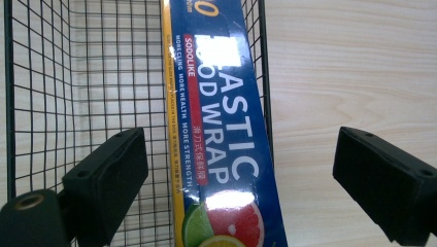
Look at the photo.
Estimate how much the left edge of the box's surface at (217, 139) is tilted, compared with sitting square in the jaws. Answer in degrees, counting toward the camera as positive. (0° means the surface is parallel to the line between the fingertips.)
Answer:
9
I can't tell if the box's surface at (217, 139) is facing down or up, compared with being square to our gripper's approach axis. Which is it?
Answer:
Up
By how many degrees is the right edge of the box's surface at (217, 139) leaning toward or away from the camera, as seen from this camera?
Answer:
9° away
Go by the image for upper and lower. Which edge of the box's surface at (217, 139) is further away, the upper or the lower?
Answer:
Upper
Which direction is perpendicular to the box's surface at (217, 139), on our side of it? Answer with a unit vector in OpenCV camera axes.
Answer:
[0.15, -0.31, -0.94]
